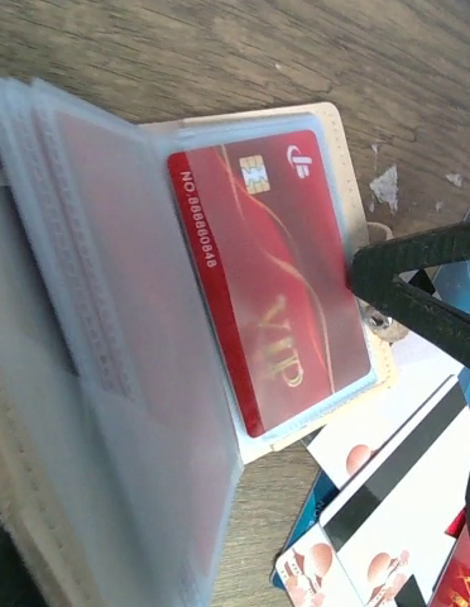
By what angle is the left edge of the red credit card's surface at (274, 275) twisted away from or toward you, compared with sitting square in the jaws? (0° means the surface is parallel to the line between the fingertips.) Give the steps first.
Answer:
Normal (right, down, forward): x=0.51, y=0.01, z=-0.86
Line between the fingertips: x=1.00, y=-0.01, z=-0.10
Result: toward by 36 degrees
